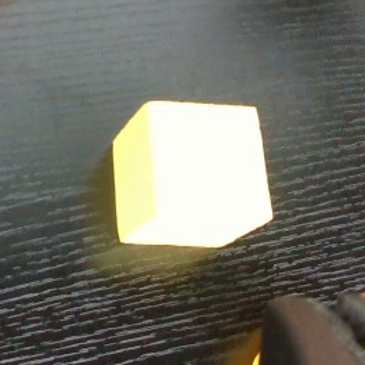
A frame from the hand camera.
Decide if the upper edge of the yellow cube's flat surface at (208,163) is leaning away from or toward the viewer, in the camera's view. away
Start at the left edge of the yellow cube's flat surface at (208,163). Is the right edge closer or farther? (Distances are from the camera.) farther
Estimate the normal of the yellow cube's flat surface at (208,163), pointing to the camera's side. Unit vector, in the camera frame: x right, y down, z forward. x=0.35, y=-0.30, z=-0.89
